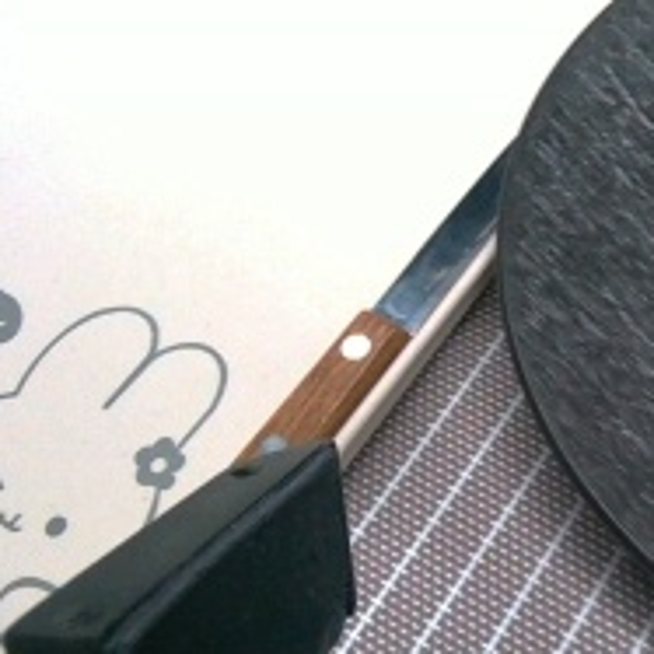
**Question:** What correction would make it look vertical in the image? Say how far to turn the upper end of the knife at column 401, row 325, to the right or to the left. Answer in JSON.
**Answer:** {"turn": "left", "degrees": 38}

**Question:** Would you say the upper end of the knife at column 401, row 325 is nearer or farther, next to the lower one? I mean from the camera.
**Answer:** Farther.

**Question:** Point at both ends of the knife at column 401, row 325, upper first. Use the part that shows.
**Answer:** column 522, row 173 and column 276, row 484

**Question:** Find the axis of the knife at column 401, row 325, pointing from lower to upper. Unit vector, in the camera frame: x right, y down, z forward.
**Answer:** x=0.60, y=-0.76, z=0.26

